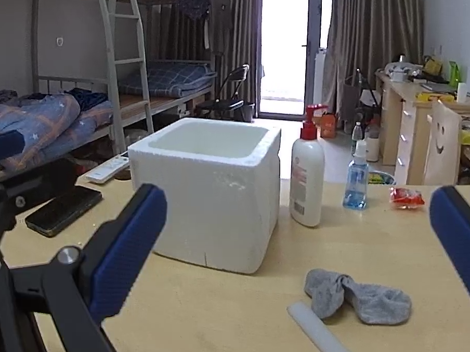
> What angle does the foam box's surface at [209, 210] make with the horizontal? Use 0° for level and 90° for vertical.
89 degrees.
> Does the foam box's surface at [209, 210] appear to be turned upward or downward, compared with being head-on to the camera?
Down.
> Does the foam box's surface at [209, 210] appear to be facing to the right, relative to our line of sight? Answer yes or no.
No.
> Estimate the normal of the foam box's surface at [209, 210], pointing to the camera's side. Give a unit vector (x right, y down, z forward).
[-0.29, 0.39, -0.87]
